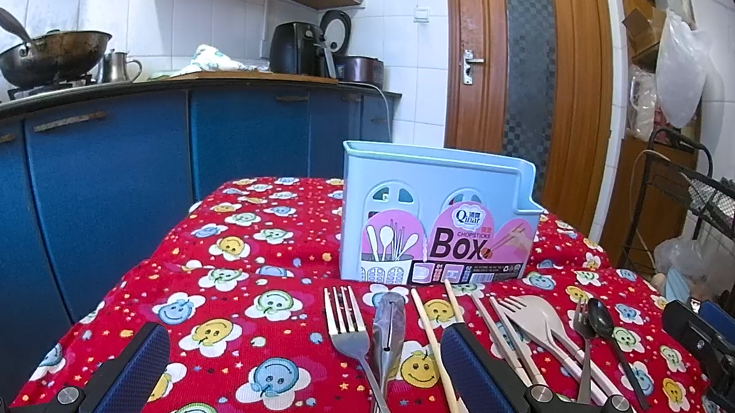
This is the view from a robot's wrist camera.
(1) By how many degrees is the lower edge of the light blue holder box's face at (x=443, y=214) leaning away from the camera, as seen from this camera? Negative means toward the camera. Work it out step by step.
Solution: Normal (right, down, forward): [0.11, 0.31, -0.94]
Result: 21
